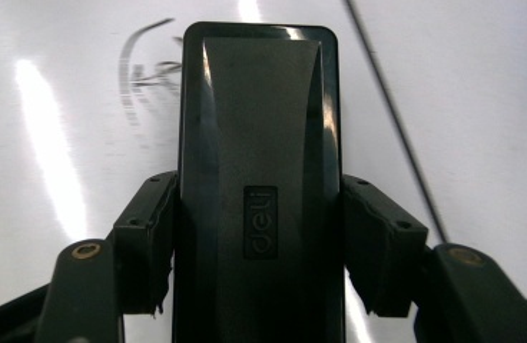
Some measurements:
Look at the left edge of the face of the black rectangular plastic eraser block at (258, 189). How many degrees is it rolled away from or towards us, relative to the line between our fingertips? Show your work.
Normal (right, down, forward): [0.14, -0.11, -0.98]
Line between the fingertips: [0.99, 0.01, 0.14]
Result: 0 degrees
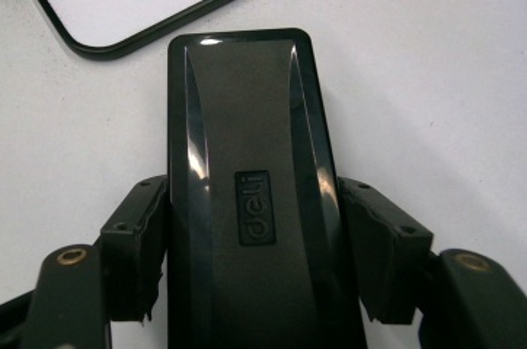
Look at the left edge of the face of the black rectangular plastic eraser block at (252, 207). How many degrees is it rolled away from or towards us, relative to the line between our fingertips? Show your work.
Normal (right, down, forward): [0.11, -0.26, -0.96]
Line between the fingertips: [0.99, 0.01, 0.15]
Result: 2 degrees away
